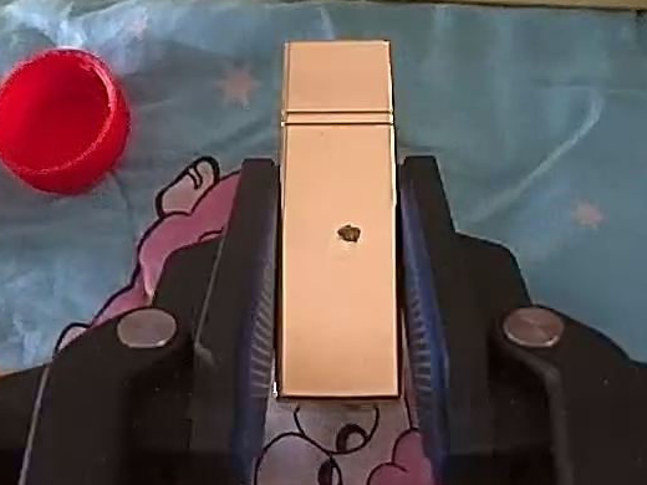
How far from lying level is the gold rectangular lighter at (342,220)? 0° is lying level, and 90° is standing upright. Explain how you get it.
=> Ends: upper (346,41); lower (337,399)
Axis, lower to upper (right, down, forward): x=0.03, y=-0.96, z=0.27
Up: x=-0.15, y=-0.33, z=-0.93
Result: 3 degrees
